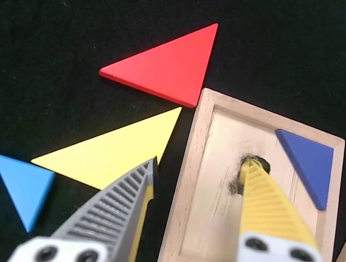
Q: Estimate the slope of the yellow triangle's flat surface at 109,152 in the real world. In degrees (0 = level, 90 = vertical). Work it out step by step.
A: Normal (right, down, forward): (0.24, -0.11, -0.96)
Up: (0.22, -0.17, -0.96)
Result: 3°
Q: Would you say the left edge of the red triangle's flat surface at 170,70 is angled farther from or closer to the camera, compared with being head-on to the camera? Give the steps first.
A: Normal (right, down, forward): (0.23, -0.14, -0.96)
Result: closer
